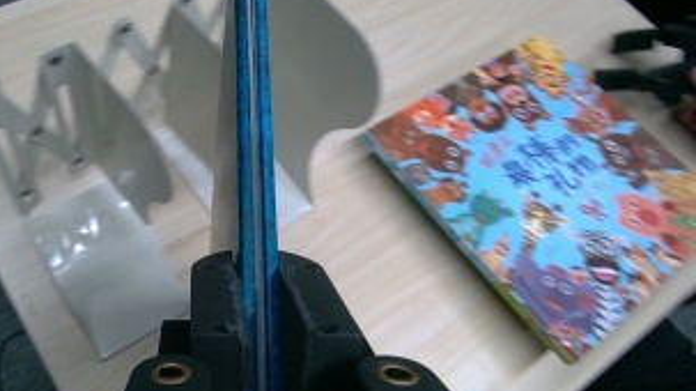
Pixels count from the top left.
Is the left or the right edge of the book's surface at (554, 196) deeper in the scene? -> right
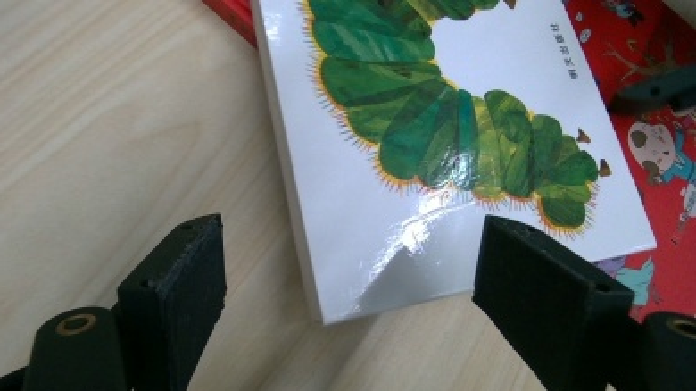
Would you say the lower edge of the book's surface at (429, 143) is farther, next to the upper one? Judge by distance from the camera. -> no
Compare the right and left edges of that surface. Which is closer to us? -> left
